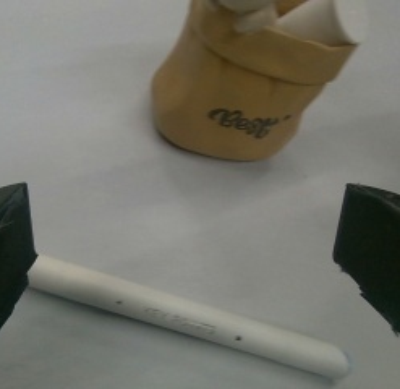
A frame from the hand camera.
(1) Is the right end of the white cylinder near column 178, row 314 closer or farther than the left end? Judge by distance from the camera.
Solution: farther
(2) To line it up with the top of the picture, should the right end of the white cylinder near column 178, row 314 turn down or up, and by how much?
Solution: turn it 17 degrees up
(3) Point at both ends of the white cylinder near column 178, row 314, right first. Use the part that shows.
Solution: column 349, row 367 and column 31, row 268
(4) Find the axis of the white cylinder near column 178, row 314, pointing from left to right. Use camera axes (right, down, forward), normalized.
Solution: x=0.93, y=0.31, z=0.19
